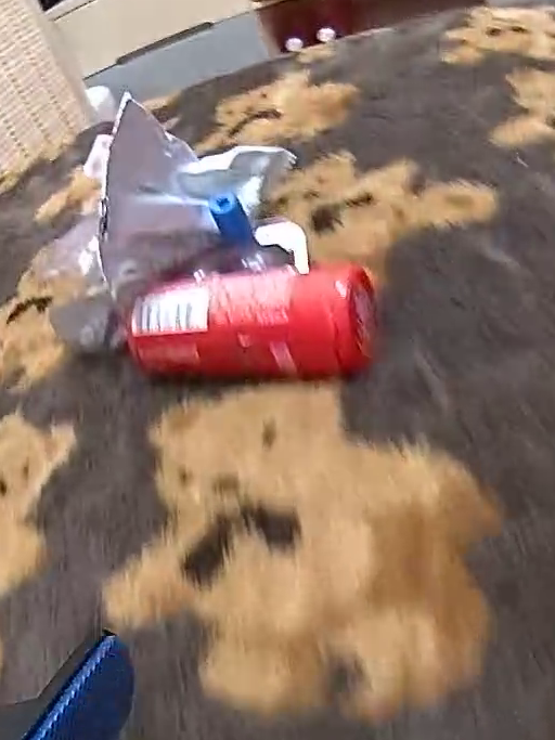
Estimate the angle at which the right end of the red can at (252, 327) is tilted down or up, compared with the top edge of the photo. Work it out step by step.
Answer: Ends: right (376, 321); left (127, 336)
Result: up by 3 degrees
